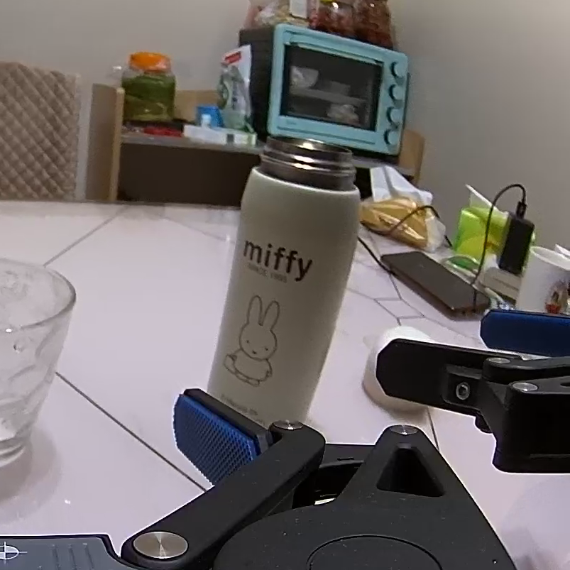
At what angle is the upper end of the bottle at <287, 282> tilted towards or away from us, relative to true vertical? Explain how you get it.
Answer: Ends: upper <305, 139>; lower <255, 422>
Axis, lower to upper (right, down, forward): [0.17, -0.94, -0.31]
Up: [0.21, -0.92, -0.34]
Result: Away by 2 degrees
